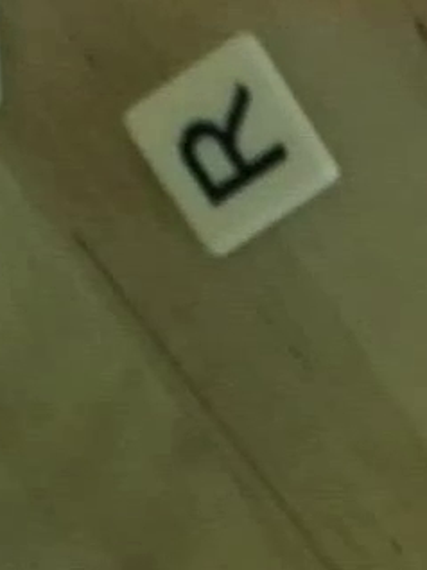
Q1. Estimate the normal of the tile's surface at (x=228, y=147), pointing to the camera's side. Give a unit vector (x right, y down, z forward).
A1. x=-0.28, y=-0.01, z=-0.96

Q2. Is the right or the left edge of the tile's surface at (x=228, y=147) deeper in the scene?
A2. Left.

